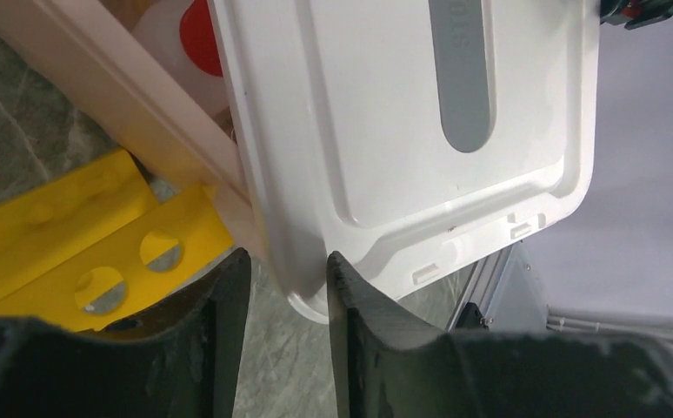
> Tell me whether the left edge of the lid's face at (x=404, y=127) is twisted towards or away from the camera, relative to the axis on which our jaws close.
towards
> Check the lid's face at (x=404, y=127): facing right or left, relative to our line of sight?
right
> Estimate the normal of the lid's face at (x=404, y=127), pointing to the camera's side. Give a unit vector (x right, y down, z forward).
[0.54, 0.14, -0.83]
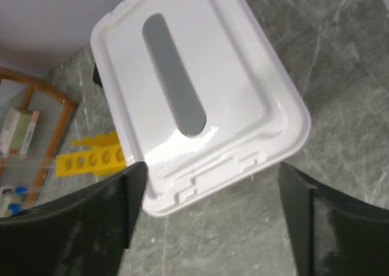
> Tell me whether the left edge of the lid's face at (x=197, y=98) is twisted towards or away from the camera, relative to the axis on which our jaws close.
away
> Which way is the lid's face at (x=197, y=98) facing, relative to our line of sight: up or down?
up
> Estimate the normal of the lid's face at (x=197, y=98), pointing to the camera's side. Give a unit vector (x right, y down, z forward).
[-0.51, -0.09, -0.85]
